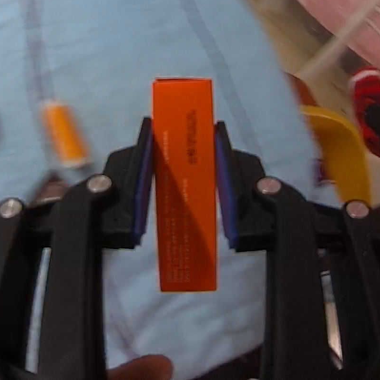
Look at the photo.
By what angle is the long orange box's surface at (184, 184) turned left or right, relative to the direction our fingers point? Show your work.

Normal (right, down, forward): (0.03, 0.17, -0.98)
Fingers: (-0.03, -0.65, 0.76)
Result: Left by 1°.

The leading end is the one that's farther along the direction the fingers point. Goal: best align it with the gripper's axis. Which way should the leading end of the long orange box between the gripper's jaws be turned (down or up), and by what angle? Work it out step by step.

Ends: upper (182, 77); lower (189, 292)
Axis, lower to upper (right, down, forward): (-0.04, -0.98, -0.17)
Fingers: (-0.03, -0.65, 0.76)
Result: Turn it down by 60°.

